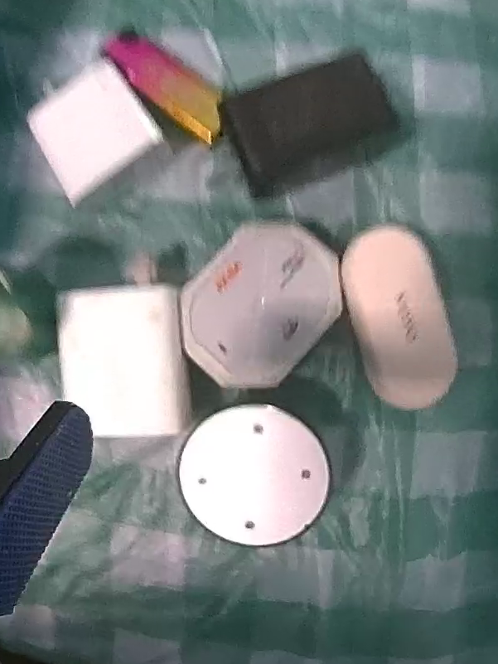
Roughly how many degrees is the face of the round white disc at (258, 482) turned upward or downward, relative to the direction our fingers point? 23 deg upward
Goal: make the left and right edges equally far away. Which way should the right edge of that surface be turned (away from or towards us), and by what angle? turn it 2 deg away from us
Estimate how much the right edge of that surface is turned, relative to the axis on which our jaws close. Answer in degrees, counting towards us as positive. -2
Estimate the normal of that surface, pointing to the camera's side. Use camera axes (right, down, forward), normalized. (-0.05, -0.01, -1.00)
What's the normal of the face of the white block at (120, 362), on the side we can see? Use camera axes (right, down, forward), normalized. (-0.07, 0.01, -1.00)
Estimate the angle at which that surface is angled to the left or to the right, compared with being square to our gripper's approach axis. 2 deg to the right
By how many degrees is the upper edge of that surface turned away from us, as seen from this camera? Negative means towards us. -4
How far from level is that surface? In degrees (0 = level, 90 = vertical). 1 deg
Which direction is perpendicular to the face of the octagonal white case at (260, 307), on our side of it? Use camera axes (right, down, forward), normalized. (-0.07, -0.02, -1.00)
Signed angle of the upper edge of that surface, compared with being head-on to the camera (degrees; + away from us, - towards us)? 4
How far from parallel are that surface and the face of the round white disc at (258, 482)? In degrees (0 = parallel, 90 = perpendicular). 1 deg
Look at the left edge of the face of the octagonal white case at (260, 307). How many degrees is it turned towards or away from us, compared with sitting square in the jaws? 1 deg towards us
